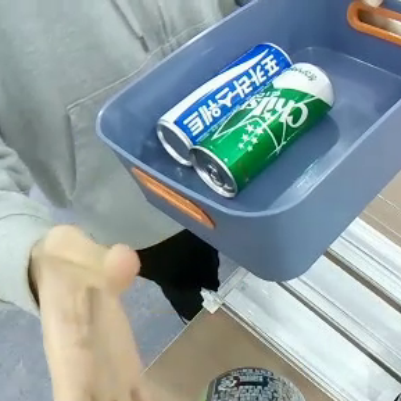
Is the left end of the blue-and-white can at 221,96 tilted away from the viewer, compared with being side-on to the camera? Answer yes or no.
no
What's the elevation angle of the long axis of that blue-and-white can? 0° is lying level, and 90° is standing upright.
2°
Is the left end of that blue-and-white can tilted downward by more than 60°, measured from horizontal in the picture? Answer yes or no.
no
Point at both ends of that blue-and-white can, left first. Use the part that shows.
161,146 and 282,49
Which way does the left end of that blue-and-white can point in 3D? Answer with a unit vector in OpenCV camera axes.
(-0.69, 0.66, -0.31)
